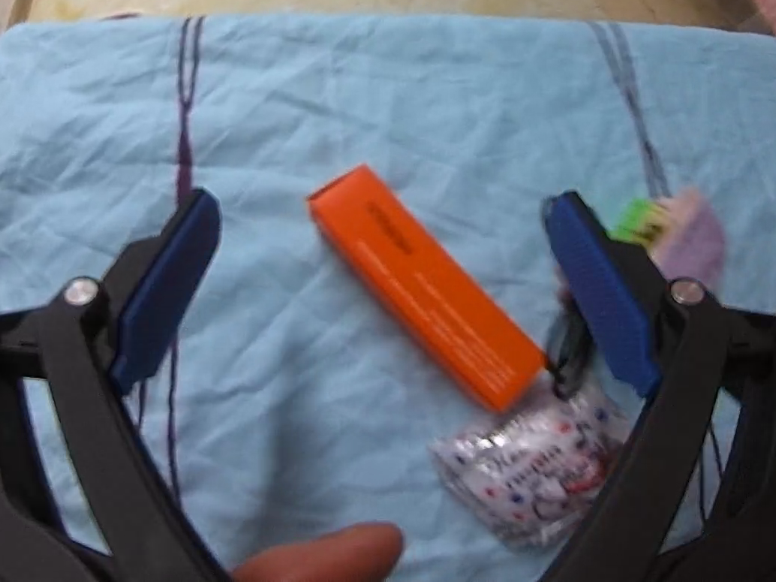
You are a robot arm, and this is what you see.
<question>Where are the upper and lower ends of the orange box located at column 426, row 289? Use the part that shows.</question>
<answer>column 332, row 179 and column 524, row 393</answer>
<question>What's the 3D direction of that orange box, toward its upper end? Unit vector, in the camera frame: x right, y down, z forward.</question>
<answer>x=-0.64, y=-0.77, z=0.06</answer>
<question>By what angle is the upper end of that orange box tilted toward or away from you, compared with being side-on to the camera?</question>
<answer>0°</answer>
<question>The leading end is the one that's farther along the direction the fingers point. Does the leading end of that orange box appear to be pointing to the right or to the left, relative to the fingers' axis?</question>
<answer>left</answer>
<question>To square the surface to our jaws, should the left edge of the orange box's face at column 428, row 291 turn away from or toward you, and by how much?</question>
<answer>turn it away from me by 3°</answer>
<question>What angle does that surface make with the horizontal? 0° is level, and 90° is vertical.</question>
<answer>1°</answer>
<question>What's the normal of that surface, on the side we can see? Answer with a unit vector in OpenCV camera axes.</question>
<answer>x=0.07, y=-0.14, z=-0.99</answer>
